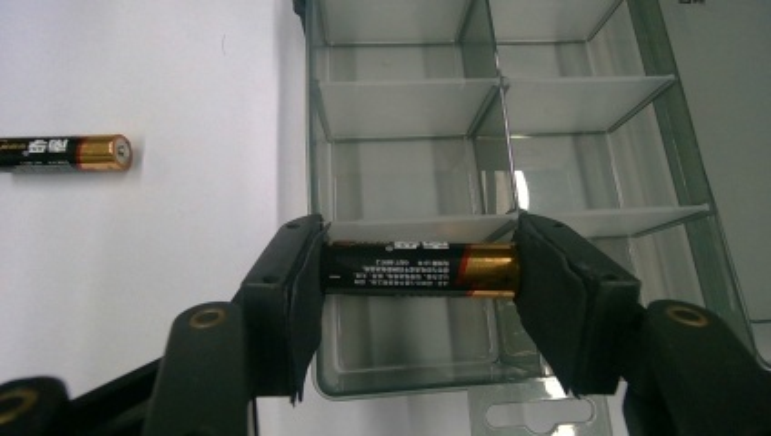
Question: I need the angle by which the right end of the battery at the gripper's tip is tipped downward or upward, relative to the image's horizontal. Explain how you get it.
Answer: Ends: right x=519, y=272; left x=321, y=268
Result: 1° down

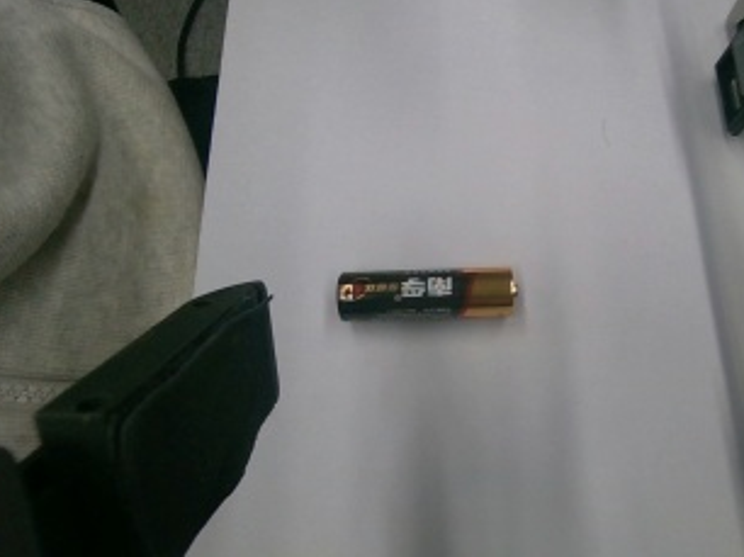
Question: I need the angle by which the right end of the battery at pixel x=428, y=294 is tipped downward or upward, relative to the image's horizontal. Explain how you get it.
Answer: Ends: right x=516, y=291; left x=336, y=296
Result: 2° up

